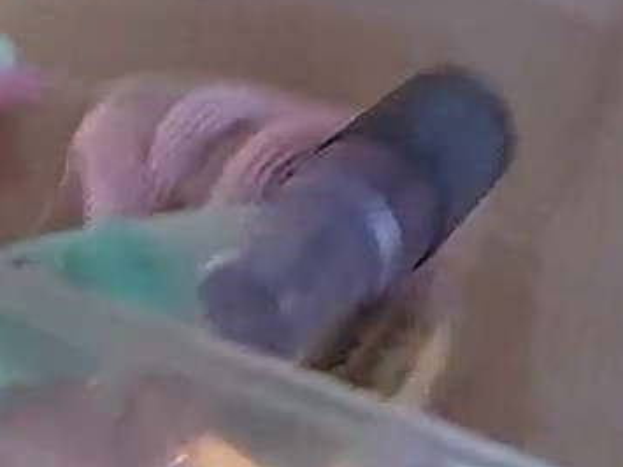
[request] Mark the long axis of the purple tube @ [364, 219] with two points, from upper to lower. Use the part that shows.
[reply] [490, 85] and [234, 350]
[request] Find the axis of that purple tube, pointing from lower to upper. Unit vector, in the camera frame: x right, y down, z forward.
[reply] [0.52, -0.49, 0.71]
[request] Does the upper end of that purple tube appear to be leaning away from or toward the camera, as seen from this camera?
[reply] Away.
